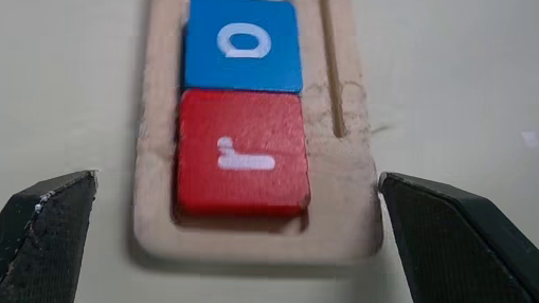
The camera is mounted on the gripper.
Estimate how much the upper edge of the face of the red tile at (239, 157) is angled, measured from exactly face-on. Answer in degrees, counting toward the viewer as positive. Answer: -23
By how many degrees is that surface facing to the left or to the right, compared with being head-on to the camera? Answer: 10° right.
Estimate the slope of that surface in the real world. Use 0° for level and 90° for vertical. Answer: 2°.
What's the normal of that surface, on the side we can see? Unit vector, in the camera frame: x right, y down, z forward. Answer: x=0.22, y=-0.41, z=-0.89
